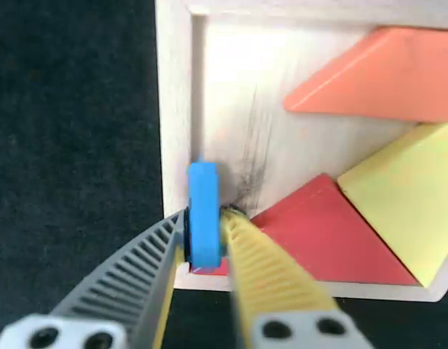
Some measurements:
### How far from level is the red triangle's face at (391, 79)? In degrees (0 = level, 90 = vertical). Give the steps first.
Normal (right, down, forward): [-0.02, 0.57, -0.82]
Up: [-0.05, 0.50, -0.86]
Result: 5 deg

